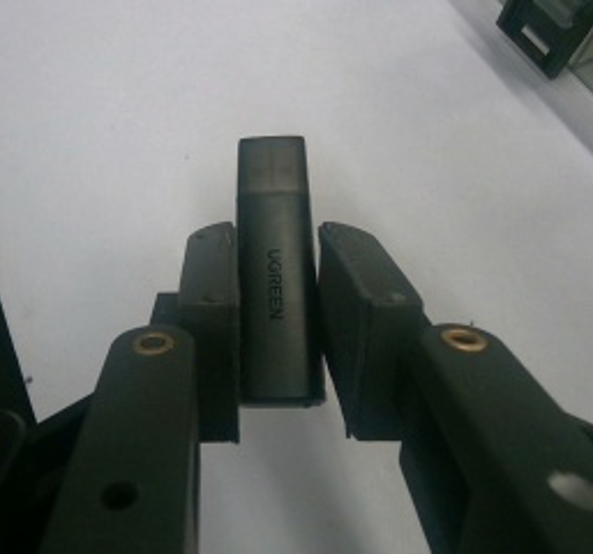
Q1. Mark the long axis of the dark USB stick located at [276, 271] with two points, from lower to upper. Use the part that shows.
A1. [287, 404] and [264, 137]

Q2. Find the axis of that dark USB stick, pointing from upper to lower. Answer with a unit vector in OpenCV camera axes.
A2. [0.09, 0.90, -0.43]

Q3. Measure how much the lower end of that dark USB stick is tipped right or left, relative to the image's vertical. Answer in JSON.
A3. {"direction": "right", "degrees": 5}

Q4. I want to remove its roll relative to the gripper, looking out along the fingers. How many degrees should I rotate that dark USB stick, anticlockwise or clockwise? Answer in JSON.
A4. {"turn": "clockwise", "degrees": 4}

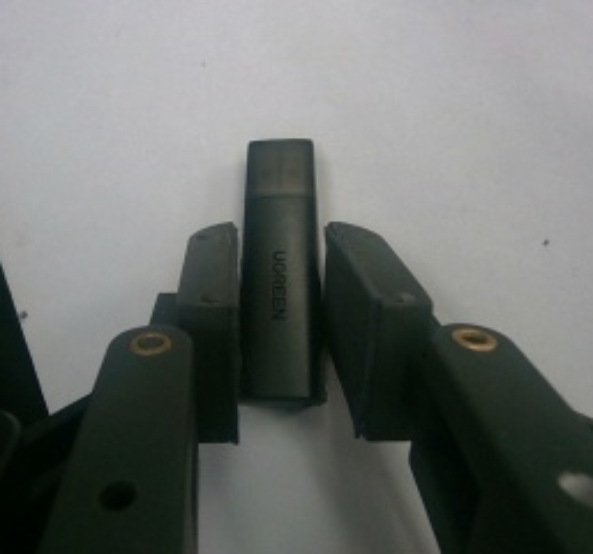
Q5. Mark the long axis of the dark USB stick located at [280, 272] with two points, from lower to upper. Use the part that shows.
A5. [282, 404] and [278, 140]

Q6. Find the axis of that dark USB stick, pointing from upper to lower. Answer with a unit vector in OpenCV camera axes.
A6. [0.03, 0.94, -0.33]

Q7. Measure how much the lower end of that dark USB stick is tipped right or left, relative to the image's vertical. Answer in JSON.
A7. {"direction": "right", "degrees": 1}

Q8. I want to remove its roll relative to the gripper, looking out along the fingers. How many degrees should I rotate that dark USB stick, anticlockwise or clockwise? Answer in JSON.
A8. {"turn": "none", "degrees": 0}

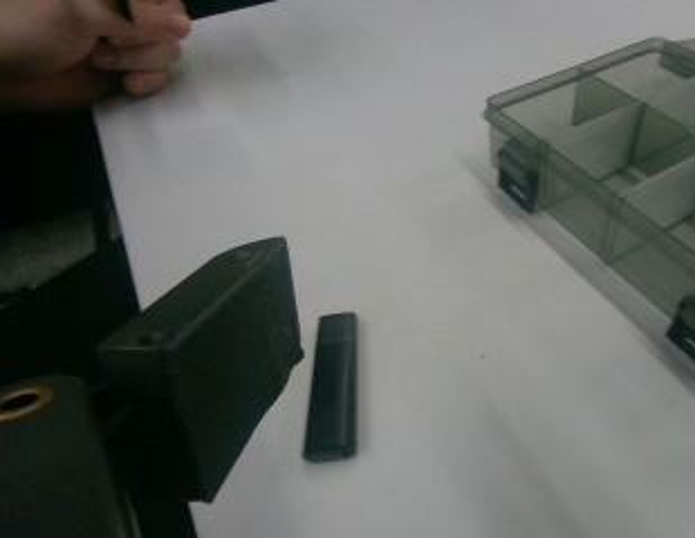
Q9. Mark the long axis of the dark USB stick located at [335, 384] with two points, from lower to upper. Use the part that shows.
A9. [332, 460] and [337, 312]

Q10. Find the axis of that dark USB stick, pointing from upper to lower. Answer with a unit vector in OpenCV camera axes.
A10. [-0.01, 0.72, -0.69]

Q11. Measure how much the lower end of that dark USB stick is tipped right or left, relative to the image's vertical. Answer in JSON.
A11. {"direction": "left", "degrees": 2}

